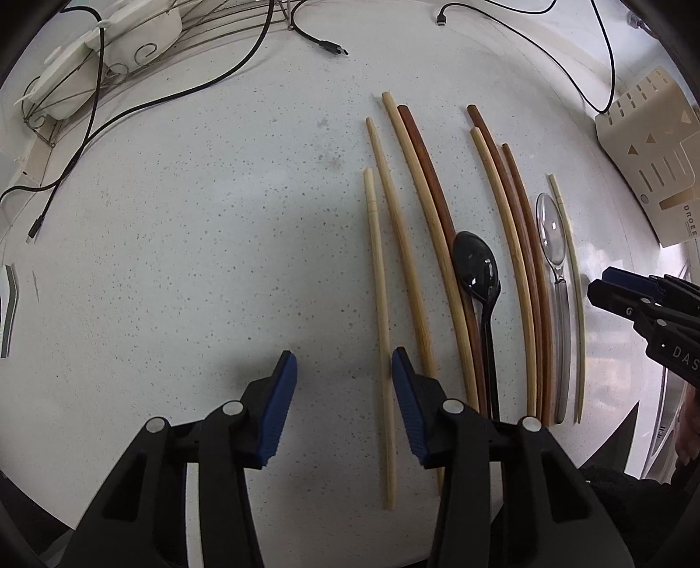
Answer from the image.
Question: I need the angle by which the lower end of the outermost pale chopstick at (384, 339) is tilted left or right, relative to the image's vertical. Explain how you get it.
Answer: Ends: lower (390, 510); upper (367, 167)
Result: Right by 4 degrees.

